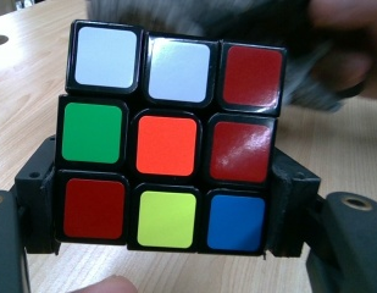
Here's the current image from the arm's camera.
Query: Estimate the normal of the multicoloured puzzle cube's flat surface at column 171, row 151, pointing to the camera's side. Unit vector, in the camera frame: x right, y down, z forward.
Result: (0.24, 0.08, -0.97)
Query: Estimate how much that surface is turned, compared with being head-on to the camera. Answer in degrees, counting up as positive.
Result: -6
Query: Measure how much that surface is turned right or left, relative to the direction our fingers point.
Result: 1° right
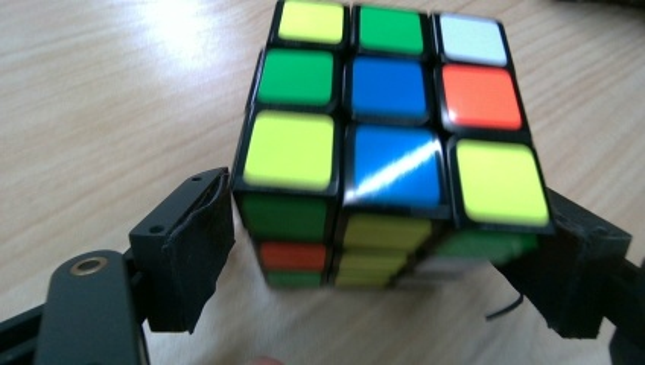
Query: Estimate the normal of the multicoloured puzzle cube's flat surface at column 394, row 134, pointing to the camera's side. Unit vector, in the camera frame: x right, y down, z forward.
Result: (0.09, -0.44, -0.89)
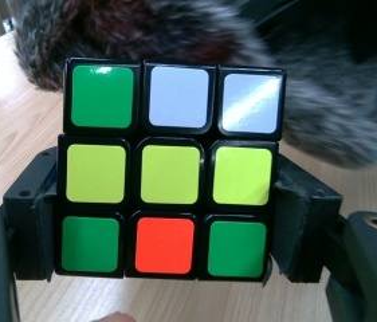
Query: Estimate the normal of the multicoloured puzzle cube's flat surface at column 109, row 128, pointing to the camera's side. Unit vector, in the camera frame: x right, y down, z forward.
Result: (0.19, 0.20, -0.96)
